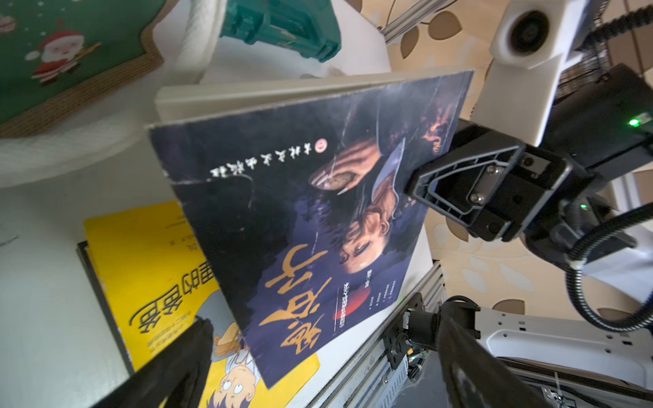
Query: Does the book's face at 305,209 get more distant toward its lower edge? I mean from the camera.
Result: Yes
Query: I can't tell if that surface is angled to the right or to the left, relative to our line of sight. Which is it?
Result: Right
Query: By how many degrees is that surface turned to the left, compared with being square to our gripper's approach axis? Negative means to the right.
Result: -32
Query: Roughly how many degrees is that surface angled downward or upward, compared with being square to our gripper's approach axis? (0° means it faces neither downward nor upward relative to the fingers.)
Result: Down by 11°
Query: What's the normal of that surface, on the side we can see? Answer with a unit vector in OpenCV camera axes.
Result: (0.52, 0.52, -0.67)
